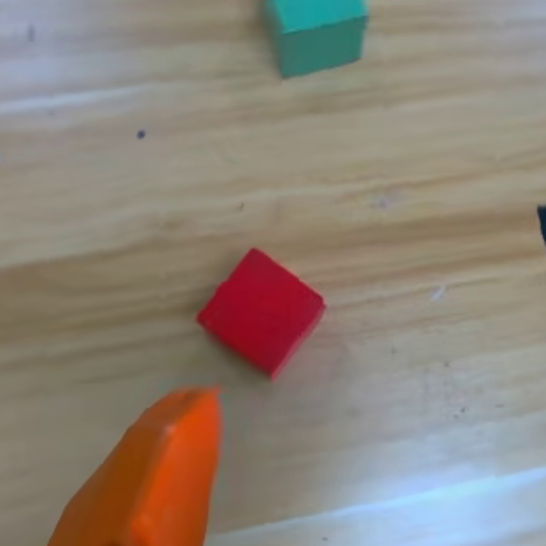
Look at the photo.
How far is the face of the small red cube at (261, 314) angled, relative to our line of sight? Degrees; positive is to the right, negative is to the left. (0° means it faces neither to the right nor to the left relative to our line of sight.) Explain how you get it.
Normal (right, down, forward): (-0.05, -0.19, -0.98)
Result: -4
